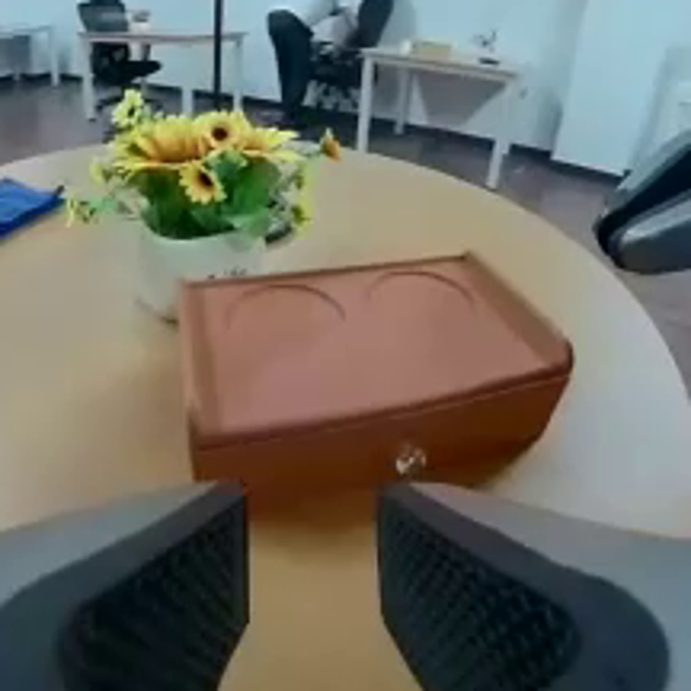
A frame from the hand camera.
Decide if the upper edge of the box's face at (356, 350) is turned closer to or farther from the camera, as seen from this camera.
farther from the camera

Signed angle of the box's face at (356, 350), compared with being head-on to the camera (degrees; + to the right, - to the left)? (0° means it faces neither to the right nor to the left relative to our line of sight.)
8

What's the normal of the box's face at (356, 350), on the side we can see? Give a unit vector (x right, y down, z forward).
[0.08, -0.74, -0.67]

